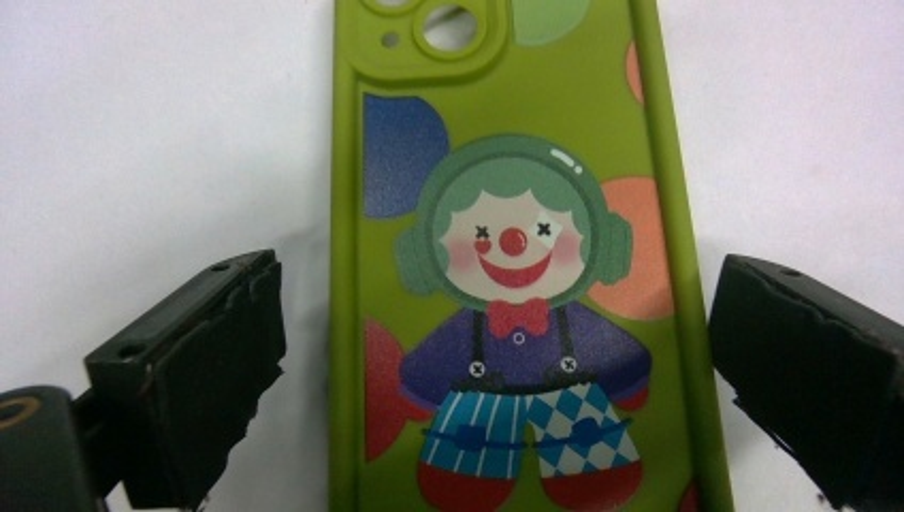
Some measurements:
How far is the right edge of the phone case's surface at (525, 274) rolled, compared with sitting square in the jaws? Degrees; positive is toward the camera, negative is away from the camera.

3

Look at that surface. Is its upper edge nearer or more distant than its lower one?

more distant

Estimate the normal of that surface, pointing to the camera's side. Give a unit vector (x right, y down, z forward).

(-0.06, -0.19, -0.98)

